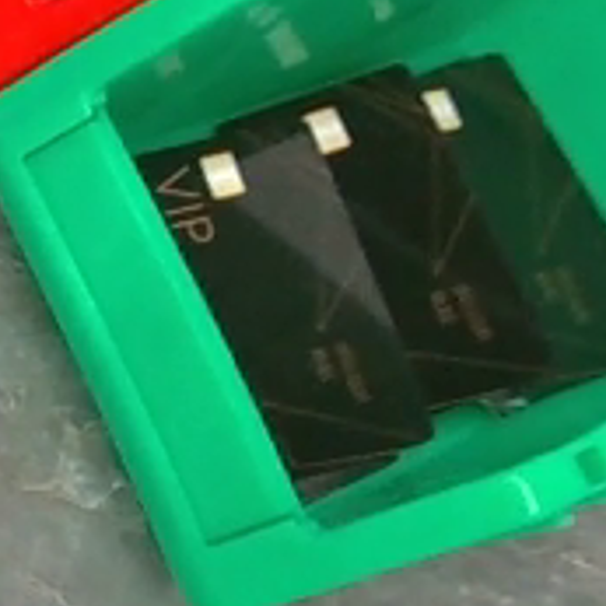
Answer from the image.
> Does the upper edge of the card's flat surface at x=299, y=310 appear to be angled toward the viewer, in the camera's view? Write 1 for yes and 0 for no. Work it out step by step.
Normal (right, down, forward): (0.44, -0.30, -0.84)
Result: 0
